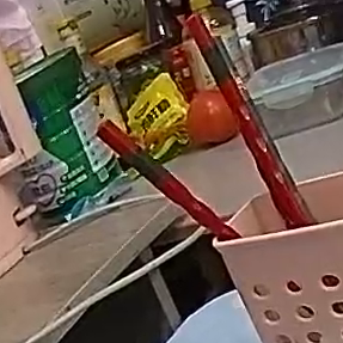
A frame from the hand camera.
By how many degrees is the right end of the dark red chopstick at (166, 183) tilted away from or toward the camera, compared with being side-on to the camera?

11° away from the camera.

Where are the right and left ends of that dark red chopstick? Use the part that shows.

(235, 242) and (98, 125)

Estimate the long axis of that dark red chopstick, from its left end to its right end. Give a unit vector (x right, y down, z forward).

(0.75, 0.63, 0.18)

